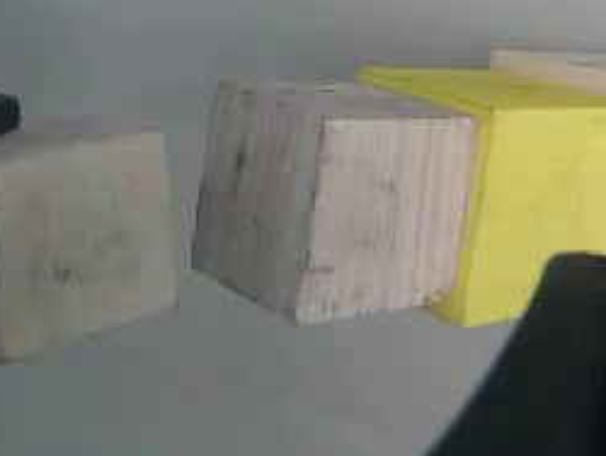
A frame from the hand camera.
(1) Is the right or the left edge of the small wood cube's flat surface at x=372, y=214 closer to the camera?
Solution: The left edge.
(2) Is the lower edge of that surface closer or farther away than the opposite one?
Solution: Farther away.
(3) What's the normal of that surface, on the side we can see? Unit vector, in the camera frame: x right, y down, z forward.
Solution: [0.56, 0.19, -0.81]
